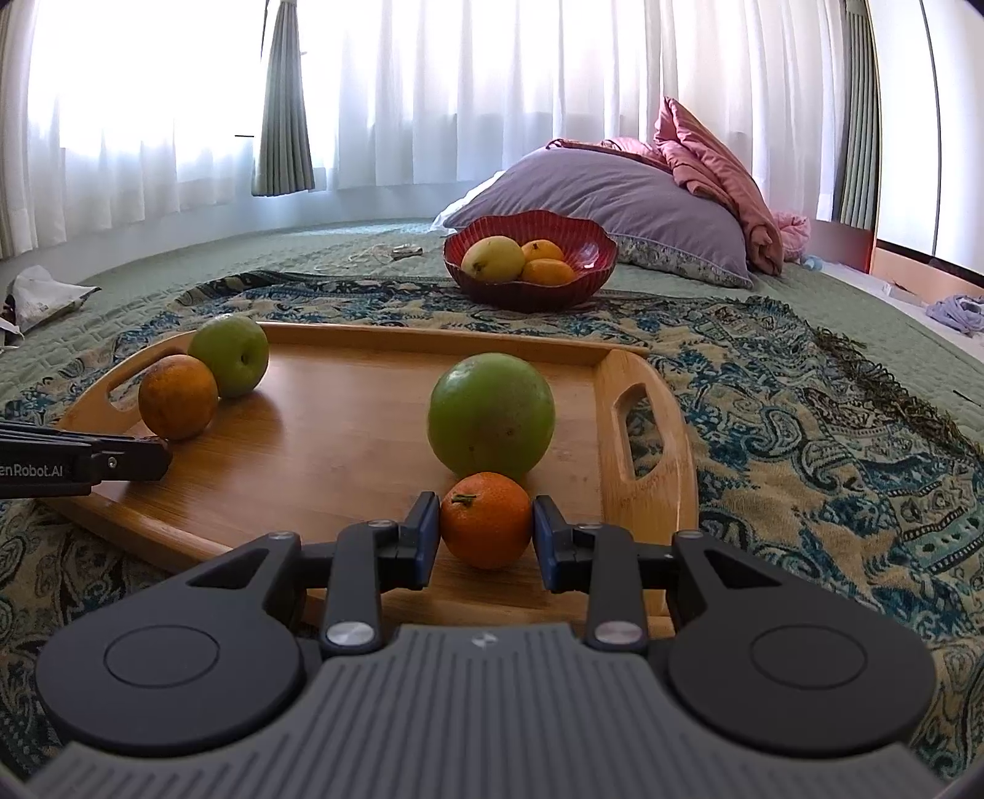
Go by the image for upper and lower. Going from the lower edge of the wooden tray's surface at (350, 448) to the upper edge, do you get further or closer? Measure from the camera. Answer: Further
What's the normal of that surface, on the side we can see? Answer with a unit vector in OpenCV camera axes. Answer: x=0.01, y=-0.88, z=-0.47
